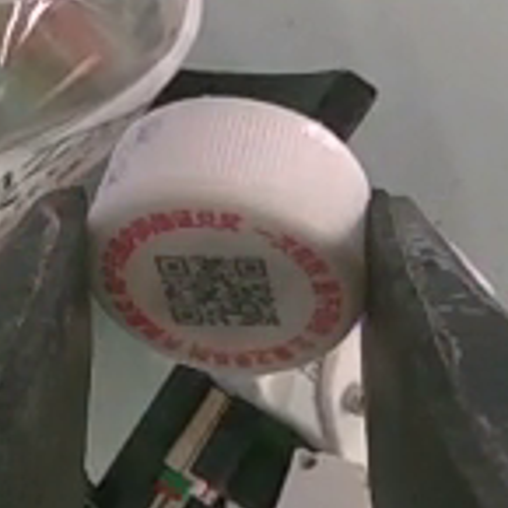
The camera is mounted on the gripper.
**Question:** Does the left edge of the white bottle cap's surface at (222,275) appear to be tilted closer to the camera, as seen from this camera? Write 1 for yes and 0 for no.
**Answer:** 0

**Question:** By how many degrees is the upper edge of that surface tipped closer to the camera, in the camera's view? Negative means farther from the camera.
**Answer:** 50

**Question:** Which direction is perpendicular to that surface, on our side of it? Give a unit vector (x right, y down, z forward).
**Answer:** (-0.15, 0.75, -0.65)

